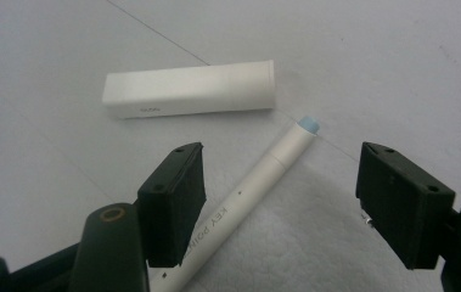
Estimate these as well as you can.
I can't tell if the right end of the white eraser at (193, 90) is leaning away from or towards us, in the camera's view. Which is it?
towards

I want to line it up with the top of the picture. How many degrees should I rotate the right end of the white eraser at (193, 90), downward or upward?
turn it 5° down

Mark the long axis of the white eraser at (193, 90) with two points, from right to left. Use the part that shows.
(274, 83) and (102, 99)

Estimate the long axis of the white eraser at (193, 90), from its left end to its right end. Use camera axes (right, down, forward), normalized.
(0.98, -0.07, -0.17)

